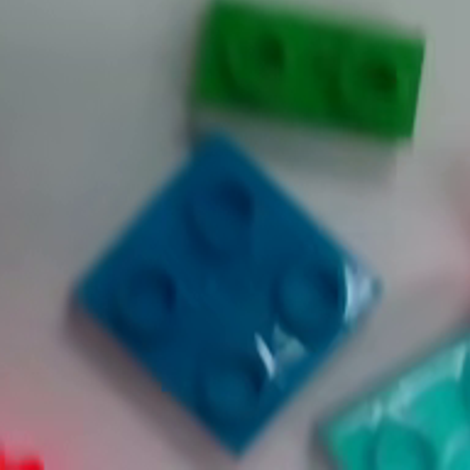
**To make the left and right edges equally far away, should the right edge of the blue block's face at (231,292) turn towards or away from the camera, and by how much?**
turn it towards the camera by 5°

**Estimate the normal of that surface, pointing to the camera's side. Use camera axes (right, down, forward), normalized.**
x=0.09, y=0.03, z=-1.00

